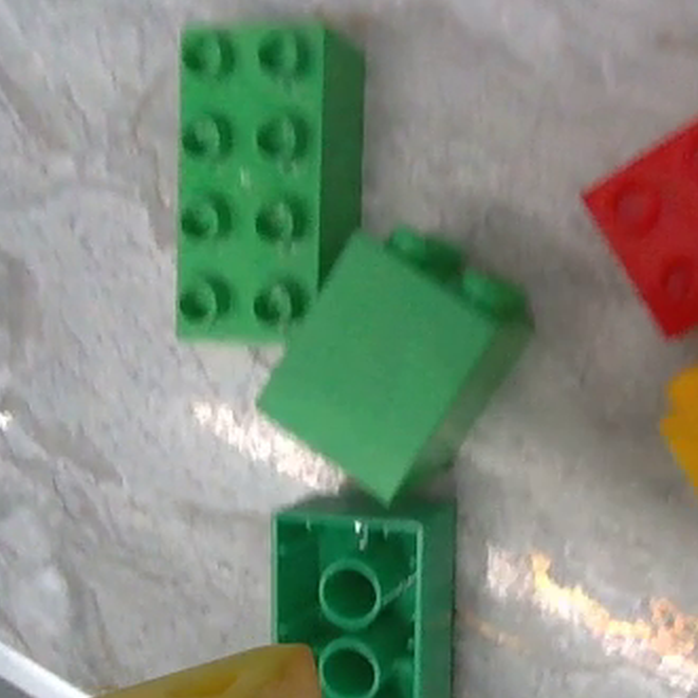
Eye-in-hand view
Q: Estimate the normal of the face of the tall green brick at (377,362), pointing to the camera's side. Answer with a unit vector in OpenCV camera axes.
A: [-0.41, 0.05, -0.91]
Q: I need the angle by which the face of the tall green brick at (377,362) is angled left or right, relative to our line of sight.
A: left by 23°
